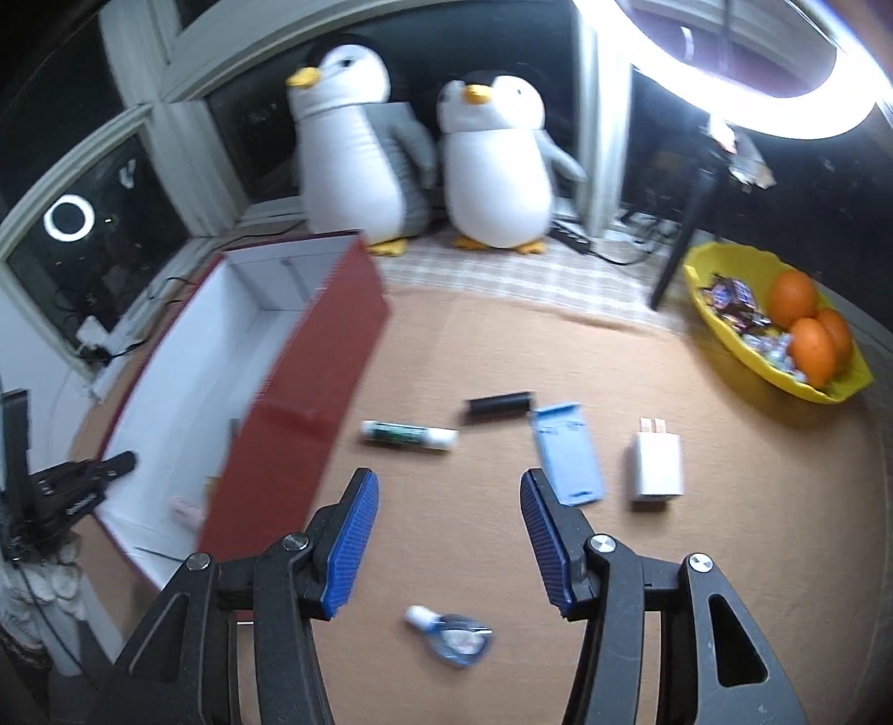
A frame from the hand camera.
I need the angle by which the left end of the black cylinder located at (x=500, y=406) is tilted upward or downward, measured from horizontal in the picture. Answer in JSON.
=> {"direction": "down", "degrees": 10}
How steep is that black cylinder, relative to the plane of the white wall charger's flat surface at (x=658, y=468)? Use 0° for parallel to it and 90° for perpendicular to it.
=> 1°
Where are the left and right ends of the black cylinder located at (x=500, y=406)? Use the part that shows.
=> (x=466, y=412) and (x=533, y=401)
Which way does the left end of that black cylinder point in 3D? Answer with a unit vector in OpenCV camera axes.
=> [-0.98, 0.17, 0.08]
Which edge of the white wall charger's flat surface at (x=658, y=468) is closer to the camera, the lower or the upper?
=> the lower edge
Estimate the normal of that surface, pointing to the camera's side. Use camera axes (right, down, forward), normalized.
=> [-0.17, -0.58, -0.79]
